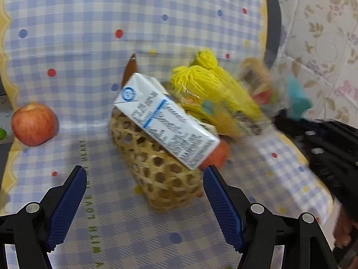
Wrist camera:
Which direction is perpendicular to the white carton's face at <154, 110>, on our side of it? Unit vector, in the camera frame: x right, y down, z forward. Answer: [-0.18, 0.17, -0.97]
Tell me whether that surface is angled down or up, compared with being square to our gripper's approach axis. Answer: Up
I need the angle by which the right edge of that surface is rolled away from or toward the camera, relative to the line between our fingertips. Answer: Toward the camera by 21 degrees
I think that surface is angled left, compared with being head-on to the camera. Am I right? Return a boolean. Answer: True
